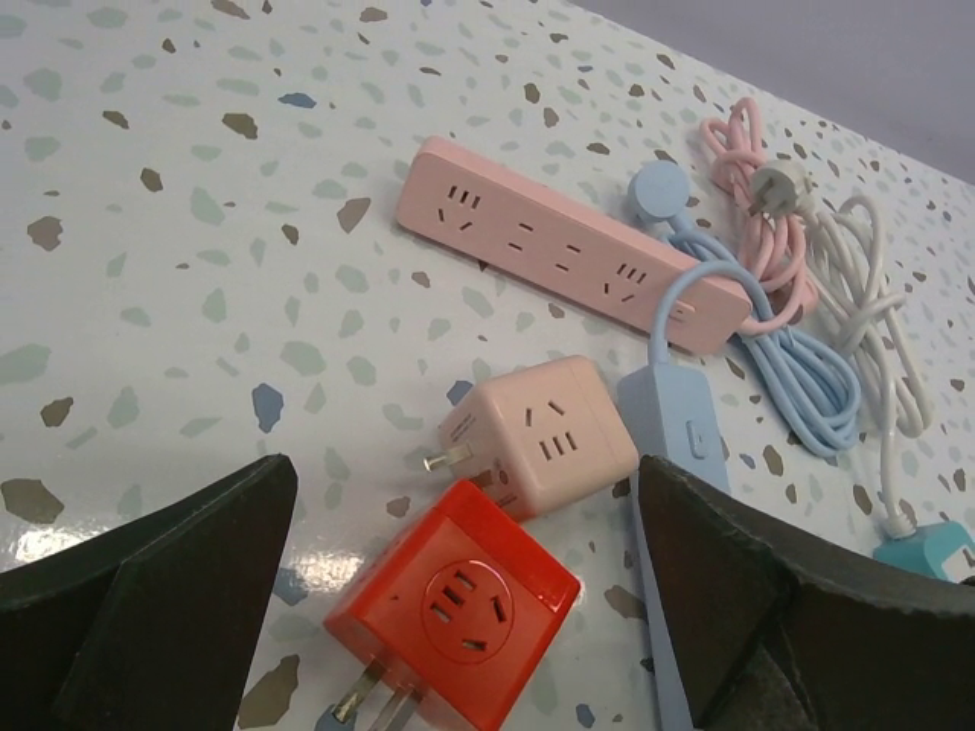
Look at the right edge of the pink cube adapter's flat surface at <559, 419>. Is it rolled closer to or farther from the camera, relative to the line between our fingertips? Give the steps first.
Normal (right, down, forward): x=0.36, y=-0.42, z=-0.83
Line between the fingertips: x=1.00, y=0.00, z=0.00
Result: Farther from the camera
